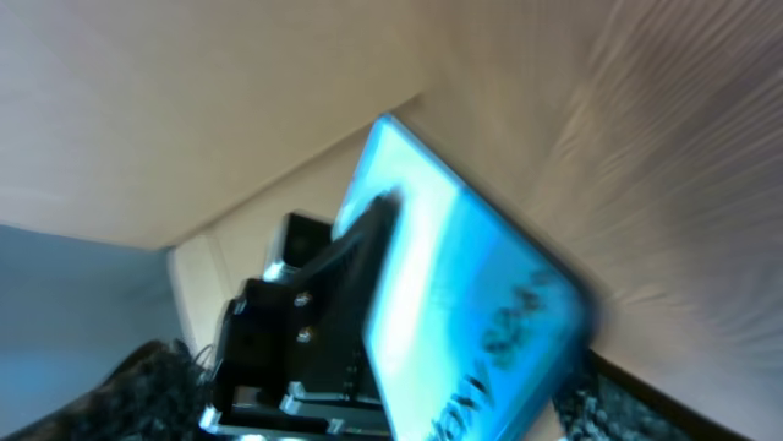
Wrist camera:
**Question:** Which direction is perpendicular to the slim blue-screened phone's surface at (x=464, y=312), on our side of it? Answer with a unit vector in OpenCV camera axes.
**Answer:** (-0.86, -0.25, -0.44)

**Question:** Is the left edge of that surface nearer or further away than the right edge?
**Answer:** further away

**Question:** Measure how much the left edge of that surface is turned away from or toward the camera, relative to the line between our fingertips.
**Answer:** away by 60°

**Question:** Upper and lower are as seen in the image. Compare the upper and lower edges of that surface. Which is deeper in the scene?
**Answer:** upper

